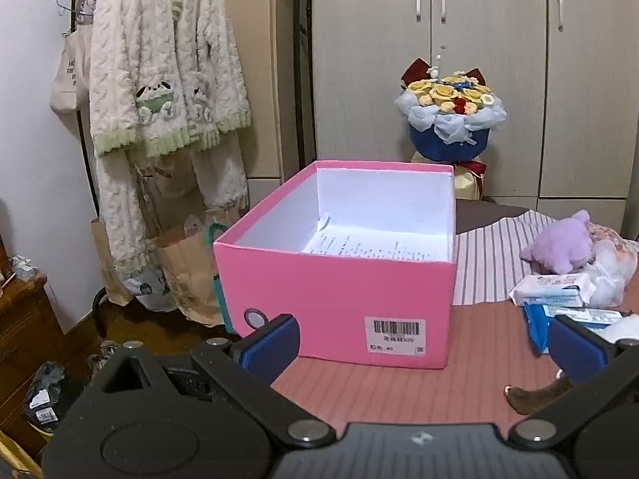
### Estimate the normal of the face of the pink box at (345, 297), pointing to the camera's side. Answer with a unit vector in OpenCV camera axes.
x=-0.31, y=0.43, z=-0.85

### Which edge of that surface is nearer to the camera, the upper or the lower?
upper

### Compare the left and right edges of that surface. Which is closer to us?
right

